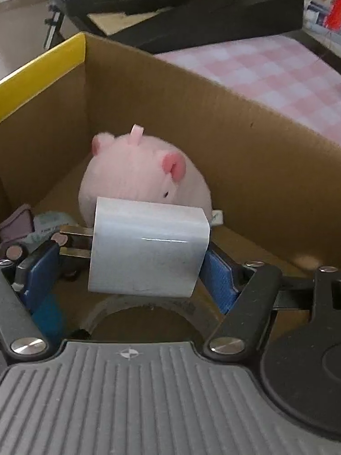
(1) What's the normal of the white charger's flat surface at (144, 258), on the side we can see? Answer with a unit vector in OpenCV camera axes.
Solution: x=0.07, y=0.39, z=-0.92
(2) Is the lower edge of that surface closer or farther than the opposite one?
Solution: Farther
